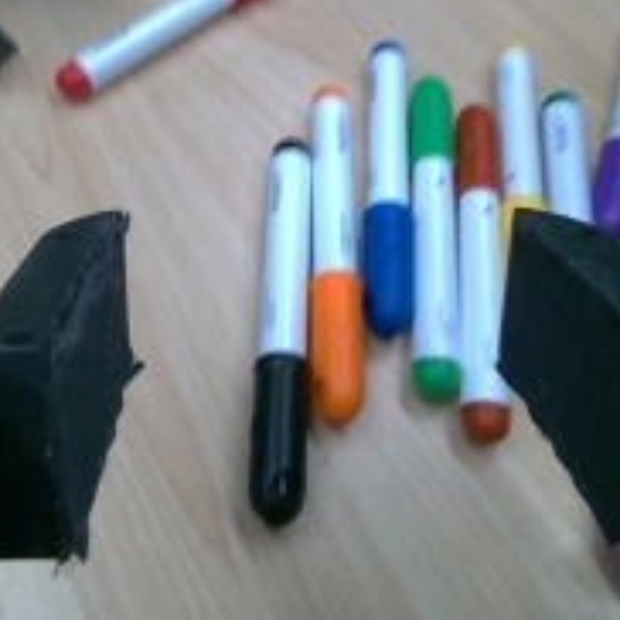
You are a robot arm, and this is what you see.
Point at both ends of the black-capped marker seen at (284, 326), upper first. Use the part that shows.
(289, 141) and (277, 526)
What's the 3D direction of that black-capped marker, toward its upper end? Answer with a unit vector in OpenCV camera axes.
(0.01, -0.87, 0.50)
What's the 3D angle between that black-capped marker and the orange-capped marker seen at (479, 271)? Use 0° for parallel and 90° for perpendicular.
7°.
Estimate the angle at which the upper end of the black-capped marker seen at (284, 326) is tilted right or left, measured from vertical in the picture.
Right by 2°.
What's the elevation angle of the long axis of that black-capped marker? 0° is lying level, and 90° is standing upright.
1°.
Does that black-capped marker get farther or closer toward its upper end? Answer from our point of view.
Farther.
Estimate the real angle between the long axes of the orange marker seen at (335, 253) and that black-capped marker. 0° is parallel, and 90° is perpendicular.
1°.
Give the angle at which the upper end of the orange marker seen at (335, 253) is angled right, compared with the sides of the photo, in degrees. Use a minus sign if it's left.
-1
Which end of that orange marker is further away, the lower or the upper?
Upper.
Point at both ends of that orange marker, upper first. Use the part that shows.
(331, 86) and (338, 424)
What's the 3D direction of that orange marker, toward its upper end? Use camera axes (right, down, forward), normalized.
(0.01, -0.87, 0.49)
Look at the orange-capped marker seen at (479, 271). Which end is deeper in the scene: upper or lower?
Upper.
